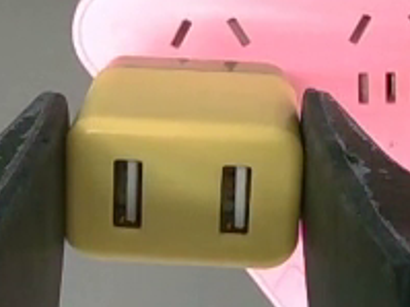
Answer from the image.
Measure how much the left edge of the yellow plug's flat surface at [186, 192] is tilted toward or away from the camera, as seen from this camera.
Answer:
3 deg away
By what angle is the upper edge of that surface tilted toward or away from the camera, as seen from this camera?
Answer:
22 deg toward
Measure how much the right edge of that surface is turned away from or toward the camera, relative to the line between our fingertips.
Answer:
2 deg toward
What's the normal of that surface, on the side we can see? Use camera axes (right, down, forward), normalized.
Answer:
x=-0.03, y=0.34, z=-0.94
